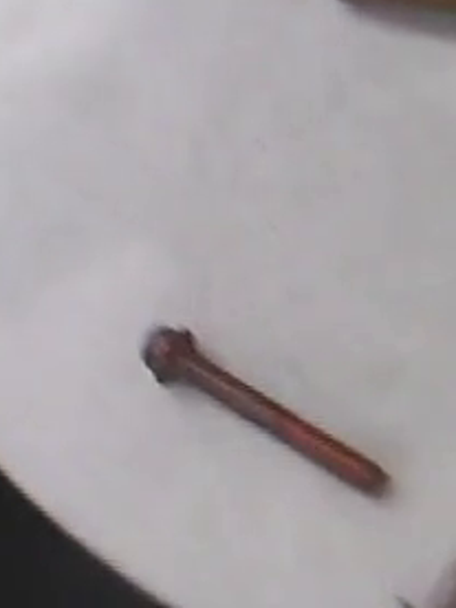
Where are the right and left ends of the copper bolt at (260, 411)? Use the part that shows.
(386, 489) and (145, 339)
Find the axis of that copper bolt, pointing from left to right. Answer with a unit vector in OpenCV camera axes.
(0.76, 0.41, -0.51)
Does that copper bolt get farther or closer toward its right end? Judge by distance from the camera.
Closer
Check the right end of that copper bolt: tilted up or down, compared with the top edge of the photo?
Down
